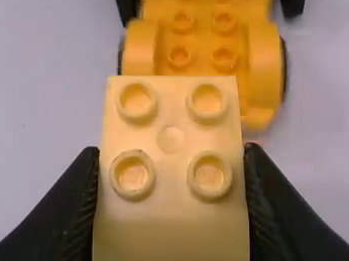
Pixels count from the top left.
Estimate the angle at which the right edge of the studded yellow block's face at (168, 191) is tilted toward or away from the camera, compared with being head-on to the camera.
Toward by 2°.

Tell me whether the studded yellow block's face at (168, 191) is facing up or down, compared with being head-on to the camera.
Up.

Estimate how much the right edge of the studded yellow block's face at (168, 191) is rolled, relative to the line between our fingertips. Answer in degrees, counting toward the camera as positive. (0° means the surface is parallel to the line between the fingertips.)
2

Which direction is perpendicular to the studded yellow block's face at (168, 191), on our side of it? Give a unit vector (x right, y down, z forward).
[-0.03, -0.29, -0.96]

